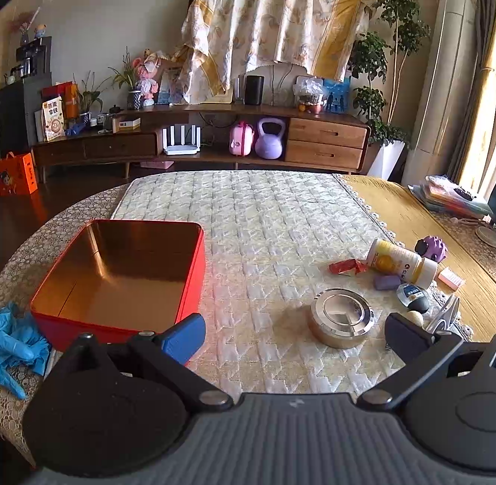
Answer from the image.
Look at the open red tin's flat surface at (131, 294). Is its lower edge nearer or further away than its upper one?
nearer
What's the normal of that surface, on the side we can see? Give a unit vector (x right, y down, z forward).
(0.02, -0.80, -0.60)
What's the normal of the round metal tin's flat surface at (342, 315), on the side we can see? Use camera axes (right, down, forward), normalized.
(0.02, -0.81, -0.59)
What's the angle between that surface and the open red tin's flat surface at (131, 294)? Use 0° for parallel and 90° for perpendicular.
1°
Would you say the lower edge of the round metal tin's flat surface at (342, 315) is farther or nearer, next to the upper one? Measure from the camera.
nearer
